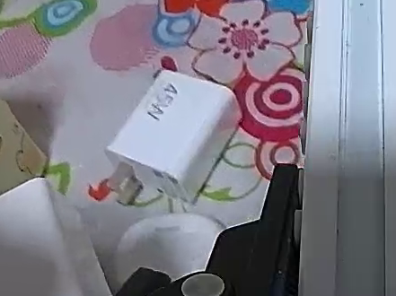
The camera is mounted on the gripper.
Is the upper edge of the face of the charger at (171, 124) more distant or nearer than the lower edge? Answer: more distant
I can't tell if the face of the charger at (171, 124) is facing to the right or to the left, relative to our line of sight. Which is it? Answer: left
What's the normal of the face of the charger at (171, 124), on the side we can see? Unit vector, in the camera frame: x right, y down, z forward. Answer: [-0.24, -0.56, -0.79]
